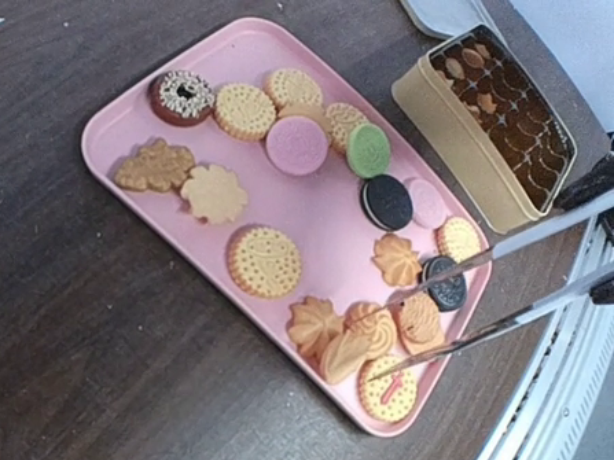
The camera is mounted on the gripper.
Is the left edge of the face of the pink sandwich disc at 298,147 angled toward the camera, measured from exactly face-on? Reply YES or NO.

YES

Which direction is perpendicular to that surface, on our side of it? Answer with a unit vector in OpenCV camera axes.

[0.22, -0.05, -0.97]

